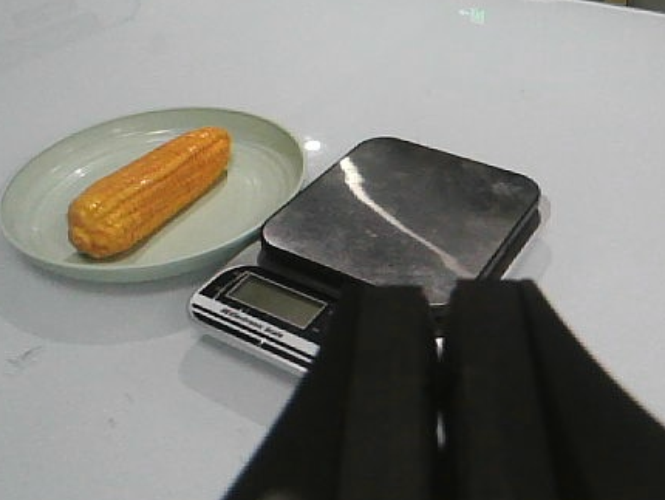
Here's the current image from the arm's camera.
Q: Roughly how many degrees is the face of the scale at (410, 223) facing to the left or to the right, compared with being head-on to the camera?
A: 1° left
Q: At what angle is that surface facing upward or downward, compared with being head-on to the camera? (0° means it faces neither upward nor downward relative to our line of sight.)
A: 53° up
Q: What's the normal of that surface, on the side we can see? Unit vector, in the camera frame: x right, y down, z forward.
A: x=-0.07, y=-0.78, z=-0.62
